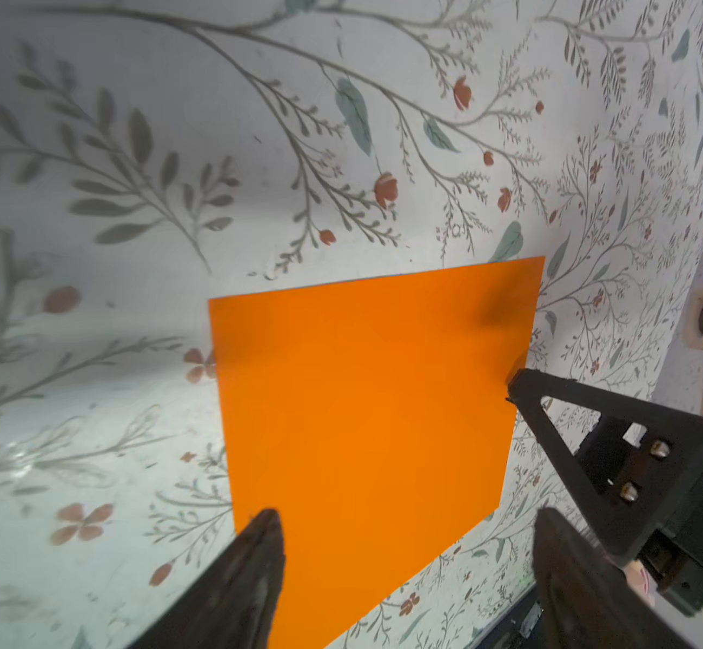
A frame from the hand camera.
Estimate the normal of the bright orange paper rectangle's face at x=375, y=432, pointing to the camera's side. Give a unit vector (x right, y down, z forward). x=0.51, y=0.31, z=-0.80
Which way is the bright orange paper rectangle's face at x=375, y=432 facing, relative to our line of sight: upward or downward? Down
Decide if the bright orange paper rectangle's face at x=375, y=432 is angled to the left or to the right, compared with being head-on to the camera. Right
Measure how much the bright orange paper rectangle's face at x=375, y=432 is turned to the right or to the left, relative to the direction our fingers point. 39 degrees right
